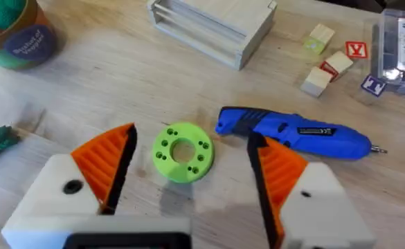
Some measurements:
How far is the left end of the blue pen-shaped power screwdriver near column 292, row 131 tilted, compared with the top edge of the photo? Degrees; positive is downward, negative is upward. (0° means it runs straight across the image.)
-14
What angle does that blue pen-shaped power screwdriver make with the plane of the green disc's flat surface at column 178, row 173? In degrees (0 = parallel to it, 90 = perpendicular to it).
4 degrees
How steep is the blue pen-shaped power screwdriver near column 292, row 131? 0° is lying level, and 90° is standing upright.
3 degrees
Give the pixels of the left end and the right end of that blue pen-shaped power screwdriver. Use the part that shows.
column 219, row 113 and column 385, row 155
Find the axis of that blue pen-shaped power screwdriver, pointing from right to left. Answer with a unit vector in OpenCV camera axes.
(-0.95, -0.26, 0.18)
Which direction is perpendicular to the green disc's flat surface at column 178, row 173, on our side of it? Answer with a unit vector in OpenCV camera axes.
(-0.03, -0.32, -0.95)
